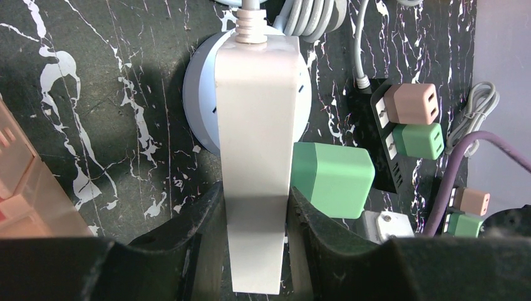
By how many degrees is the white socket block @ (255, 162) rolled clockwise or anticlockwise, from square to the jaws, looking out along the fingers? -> 0 degrees
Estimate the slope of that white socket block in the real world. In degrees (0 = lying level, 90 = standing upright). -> 20 degrees
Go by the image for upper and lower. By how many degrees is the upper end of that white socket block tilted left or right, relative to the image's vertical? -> 0 degrees
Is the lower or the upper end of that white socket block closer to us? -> the upper end
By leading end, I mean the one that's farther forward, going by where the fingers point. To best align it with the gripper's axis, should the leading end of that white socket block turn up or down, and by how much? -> turn it 75 degrees down
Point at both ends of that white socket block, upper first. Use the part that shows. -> (254, 35) and (255, 293)
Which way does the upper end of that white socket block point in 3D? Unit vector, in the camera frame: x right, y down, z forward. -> [0.02, -0.82, -0.57]
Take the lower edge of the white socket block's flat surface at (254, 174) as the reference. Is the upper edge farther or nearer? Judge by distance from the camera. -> nearer
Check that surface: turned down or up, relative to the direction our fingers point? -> up
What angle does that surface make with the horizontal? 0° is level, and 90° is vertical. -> 44 degrees
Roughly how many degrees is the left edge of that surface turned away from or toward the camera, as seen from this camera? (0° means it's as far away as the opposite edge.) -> 4 degrees away from the camera
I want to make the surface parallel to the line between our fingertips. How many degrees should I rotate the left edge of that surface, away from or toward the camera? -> turn it 2 degrees toward the camera
